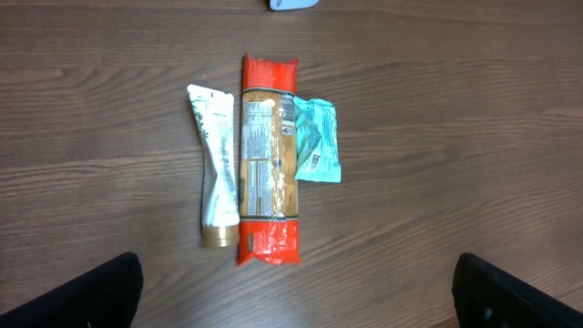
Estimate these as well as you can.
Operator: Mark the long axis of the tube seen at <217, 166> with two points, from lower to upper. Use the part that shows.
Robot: <222, 246> and <213, 85>
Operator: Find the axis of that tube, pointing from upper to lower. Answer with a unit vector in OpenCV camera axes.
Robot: x=0.09, y=0.99, z=-0.13
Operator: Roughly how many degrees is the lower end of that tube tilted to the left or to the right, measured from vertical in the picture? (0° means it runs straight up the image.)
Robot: 3° to the right.
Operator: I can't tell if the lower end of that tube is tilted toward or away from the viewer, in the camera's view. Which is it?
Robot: Toward the viewer.
